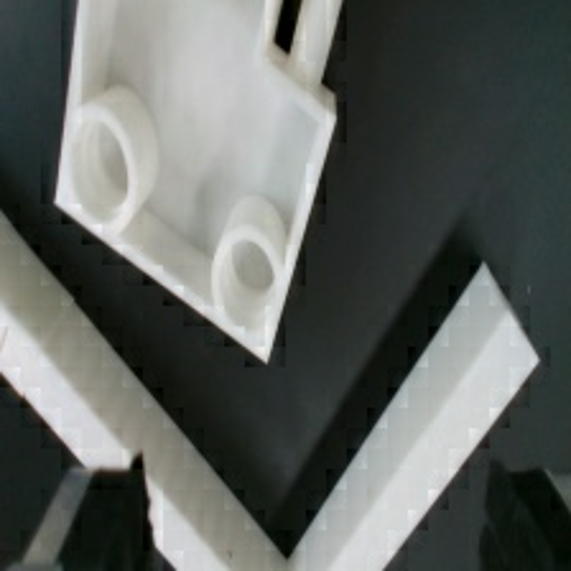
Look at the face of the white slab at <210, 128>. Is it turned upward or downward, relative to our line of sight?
down

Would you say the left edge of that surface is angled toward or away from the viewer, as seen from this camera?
away

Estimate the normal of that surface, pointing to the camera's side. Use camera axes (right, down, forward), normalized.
x=-0.09, y=0.41, z=-0.91

